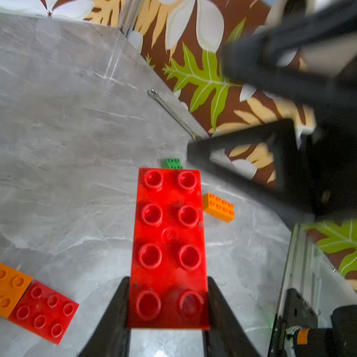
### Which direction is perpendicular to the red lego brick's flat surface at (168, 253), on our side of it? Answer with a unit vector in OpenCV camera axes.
[0.16, -0.43, -0.89]

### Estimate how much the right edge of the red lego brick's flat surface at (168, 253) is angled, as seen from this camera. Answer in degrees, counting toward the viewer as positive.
-7

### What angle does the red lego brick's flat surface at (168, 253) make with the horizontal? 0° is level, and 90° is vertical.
27°.

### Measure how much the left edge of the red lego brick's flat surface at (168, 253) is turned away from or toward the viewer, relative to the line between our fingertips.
6° toward the viewer.

